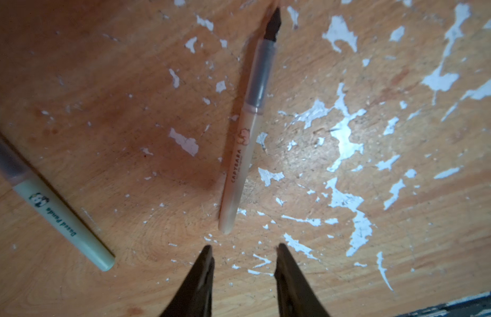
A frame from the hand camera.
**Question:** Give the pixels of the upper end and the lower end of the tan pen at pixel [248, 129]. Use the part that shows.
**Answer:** [276, 7] and [223, 233]

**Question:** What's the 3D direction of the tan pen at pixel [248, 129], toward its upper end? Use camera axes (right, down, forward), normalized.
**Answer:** [0.23, -0.89, -0.39]

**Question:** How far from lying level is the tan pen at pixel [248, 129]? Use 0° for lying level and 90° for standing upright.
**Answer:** 1 deg

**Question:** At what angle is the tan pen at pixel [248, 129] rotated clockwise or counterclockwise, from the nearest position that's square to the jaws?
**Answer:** CW by 13 deg

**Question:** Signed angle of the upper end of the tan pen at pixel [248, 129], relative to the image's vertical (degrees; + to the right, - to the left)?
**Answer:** 13

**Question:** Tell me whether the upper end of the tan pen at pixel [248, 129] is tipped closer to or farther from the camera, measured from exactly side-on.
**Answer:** Closer

